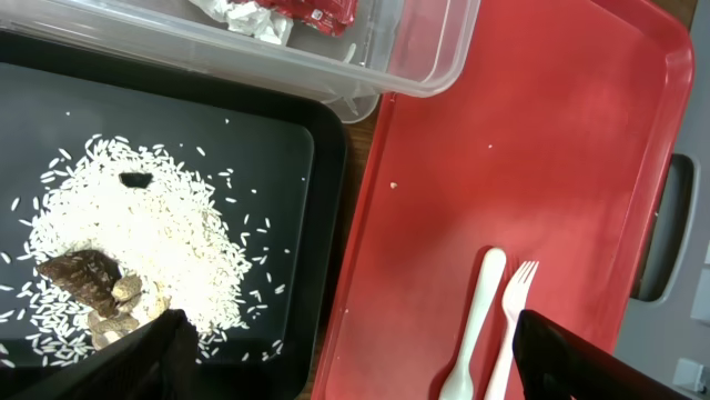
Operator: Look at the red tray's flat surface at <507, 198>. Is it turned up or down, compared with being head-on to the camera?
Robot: down
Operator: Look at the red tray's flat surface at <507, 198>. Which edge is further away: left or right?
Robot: right
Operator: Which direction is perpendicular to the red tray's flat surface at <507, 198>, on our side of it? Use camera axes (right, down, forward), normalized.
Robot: x=0.33, y=0.13, z=-0.94
